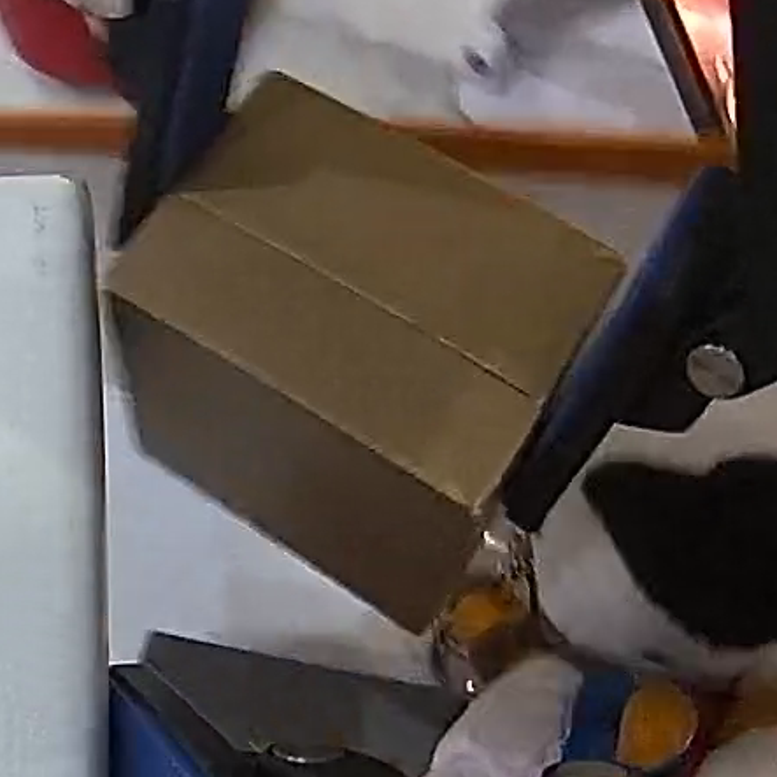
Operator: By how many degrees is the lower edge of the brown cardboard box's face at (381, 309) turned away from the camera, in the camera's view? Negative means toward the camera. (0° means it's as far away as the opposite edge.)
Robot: -30
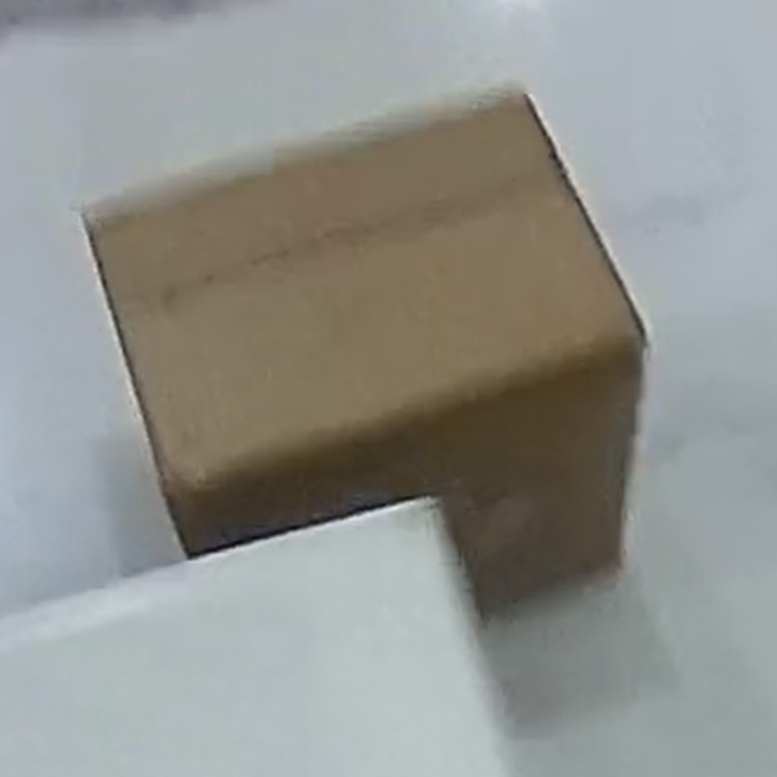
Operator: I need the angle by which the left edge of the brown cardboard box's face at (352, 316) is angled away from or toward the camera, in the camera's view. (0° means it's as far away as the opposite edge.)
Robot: 5 degrees away.
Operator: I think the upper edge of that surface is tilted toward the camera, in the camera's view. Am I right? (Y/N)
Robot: N
